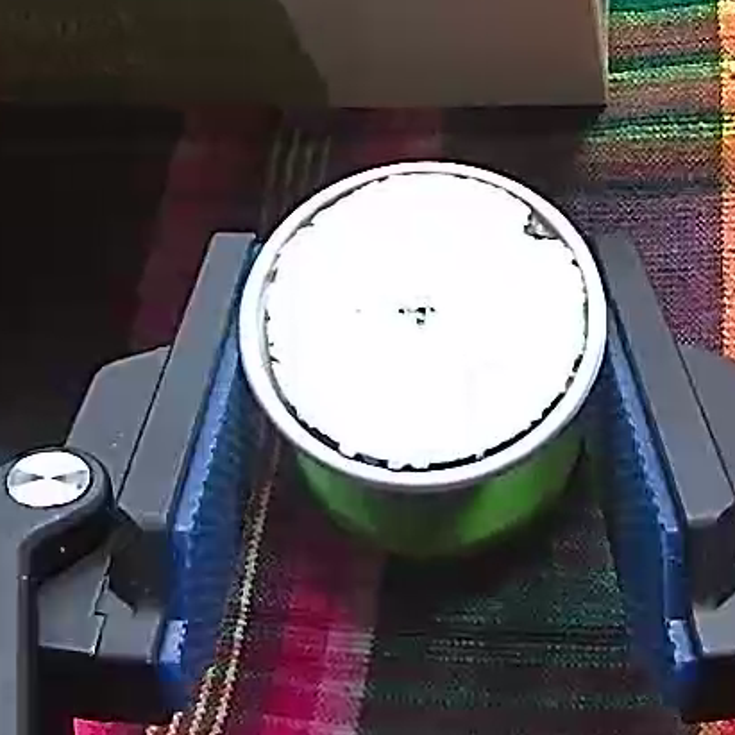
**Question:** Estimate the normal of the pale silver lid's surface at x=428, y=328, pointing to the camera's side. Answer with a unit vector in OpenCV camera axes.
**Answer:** (-0.12, -0.44, -0.89)

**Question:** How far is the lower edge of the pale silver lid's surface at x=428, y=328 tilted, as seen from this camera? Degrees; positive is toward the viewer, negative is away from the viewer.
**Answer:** 28

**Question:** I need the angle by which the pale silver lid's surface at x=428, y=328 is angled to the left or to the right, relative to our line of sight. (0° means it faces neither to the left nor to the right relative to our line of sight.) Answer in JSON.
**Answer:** {"direction": "left", "degrees": 5}

